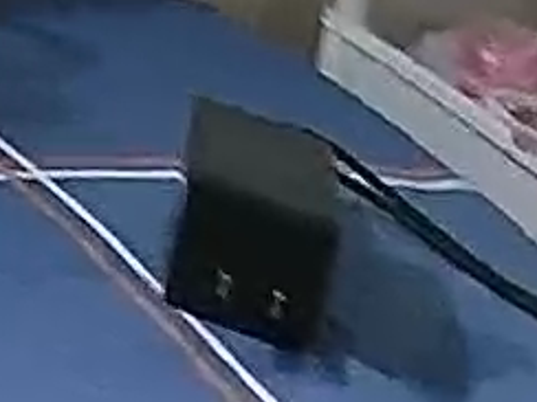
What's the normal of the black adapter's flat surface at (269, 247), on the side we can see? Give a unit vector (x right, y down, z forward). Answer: [0.05, 0.35, -0.94]
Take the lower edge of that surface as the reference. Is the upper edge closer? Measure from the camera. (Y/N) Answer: Y
